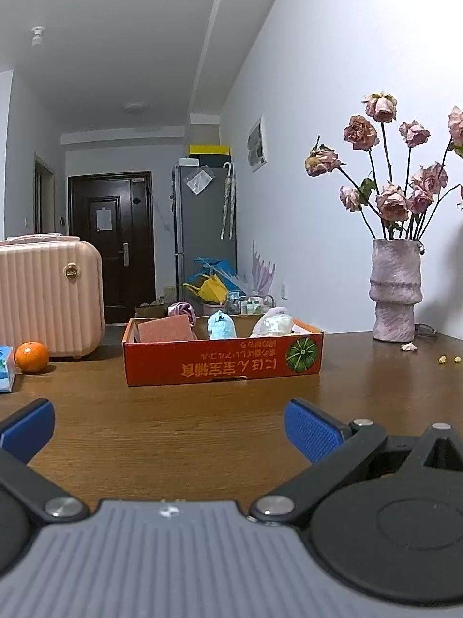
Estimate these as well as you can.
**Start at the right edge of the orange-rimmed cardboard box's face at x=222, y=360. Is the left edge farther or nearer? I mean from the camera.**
Nearer.

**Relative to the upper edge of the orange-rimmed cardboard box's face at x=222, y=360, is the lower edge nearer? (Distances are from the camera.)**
No.

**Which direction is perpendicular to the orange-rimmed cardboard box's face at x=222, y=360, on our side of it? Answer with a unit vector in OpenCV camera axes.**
[0.21, 0.19, -0.96]

